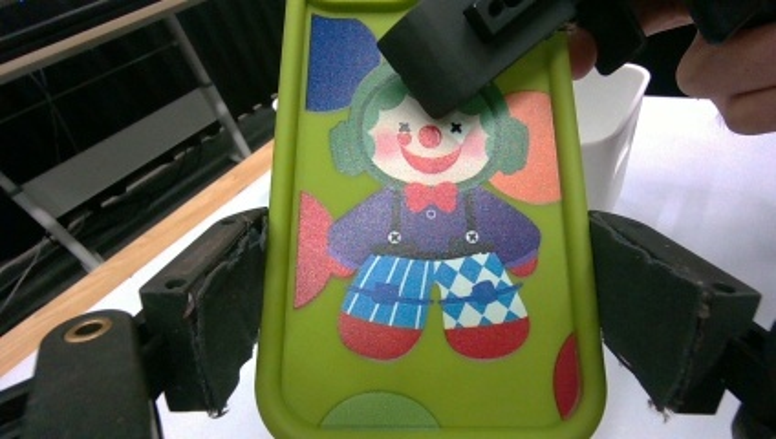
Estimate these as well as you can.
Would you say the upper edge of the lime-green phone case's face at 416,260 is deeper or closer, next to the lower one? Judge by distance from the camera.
deeper
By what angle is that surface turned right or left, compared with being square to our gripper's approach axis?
0 degrees
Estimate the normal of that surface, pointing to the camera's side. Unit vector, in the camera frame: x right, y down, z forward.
[-0.01, -0.25, -0.97]
